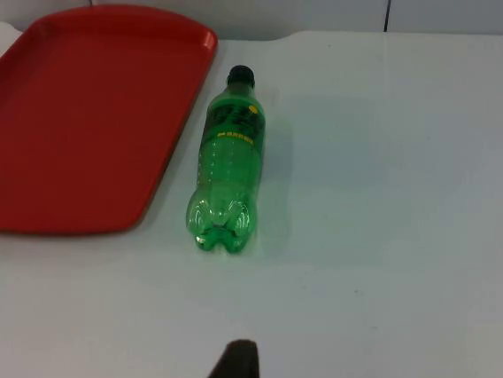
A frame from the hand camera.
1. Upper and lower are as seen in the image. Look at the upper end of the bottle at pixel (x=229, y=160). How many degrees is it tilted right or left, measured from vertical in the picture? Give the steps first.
Ends: upper (x=244, y=66); lower (x=215, y=251)
Result: Right by 9 degrees.
